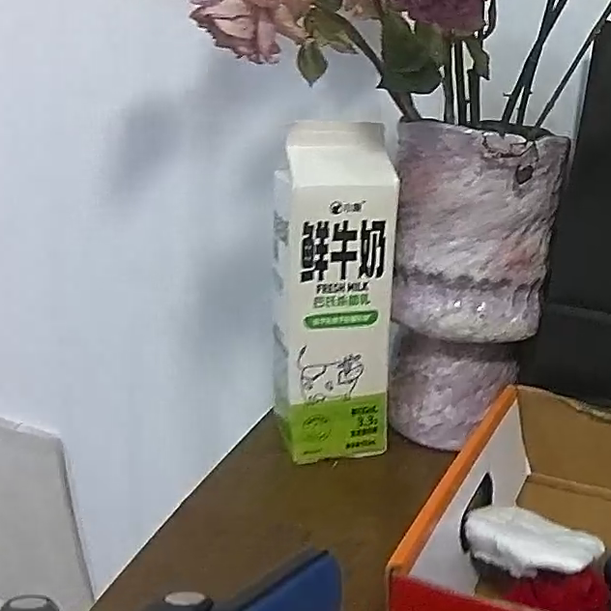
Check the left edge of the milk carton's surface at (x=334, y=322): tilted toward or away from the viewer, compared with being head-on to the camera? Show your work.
Normal (right, down, forward): [0.21, 0.29, -0.93]
Result: toward the viewer
